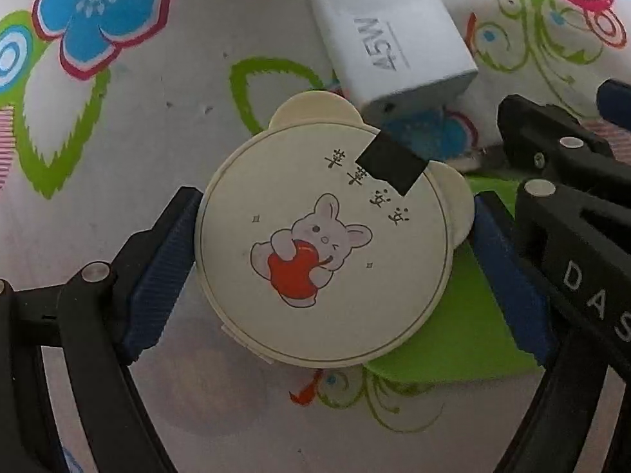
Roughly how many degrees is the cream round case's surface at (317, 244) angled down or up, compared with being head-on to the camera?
up by 3°
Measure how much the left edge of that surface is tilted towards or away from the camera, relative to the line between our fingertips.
towards by 2°
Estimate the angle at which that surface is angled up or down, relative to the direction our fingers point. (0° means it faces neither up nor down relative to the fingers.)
up by 41°
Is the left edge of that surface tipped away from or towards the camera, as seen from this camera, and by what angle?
0°
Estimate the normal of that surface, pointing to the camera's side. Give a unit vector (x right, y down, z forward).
(0.00, -0.07, -1.00)
